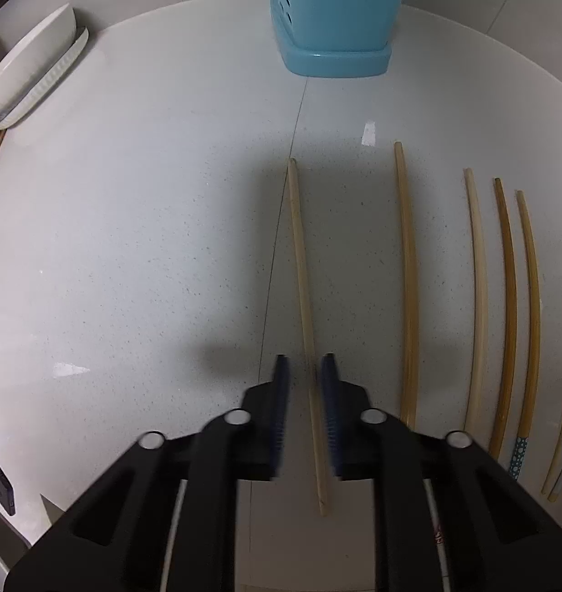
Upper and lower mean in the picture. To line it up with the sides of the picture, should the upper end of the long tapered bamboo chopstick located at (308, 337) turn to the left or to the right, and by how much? Turn it to the right by 6 deg
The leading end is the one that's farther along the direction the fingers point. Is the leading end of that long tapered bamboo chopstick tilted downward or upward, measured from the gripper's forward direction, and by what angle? Upward by 69 deg
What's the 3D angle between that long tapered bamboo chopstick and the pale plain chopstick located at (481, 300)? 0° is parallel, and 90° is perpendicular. 10 deg
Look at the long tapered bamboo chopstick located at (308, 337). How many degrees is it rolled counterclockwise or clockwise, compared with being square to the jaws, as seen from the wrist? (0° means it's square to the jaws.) Counterclockwise by 6 deg
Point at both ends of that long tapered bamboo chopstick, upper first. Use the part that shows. (290, 158) and (325, 515)
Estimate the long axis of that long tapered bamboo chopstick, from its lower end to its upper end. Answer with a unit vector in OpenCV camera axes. (-0.09, -0.99, 0.12)
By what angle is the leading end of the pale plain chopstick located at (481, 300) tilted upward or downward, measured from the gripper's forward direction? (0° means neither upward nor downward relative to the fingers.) Upward by 69 deg
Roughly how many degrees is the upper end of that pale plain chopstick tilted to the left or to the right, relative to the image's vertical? 0 deg
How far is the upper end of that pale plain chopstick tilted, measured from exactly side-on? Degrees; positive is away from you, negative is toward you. 8
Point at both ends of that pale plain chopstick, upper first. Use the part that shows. (467, 168) and (468, 433)
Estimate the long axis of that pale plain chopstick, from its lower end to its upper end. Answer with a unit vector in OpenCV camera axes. (0.08, -0.99, 0.11)
